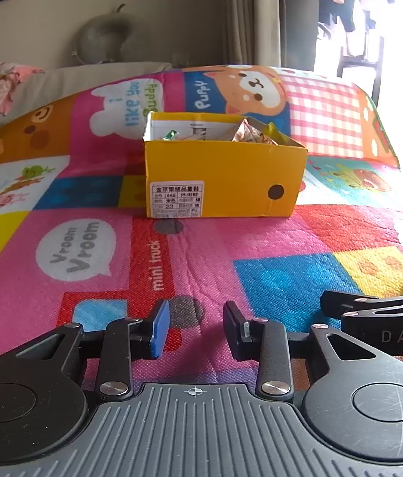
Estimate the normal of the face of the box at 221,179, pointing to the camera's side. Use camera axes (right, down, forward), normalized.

[0.16, 0.57, -0.80]

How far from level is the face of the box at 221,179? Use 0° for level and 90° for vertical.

89°.

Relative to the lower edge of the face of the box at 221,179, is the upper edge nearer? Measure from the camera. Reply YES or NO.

YES

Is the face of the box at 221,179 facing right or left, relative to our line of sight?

Right.

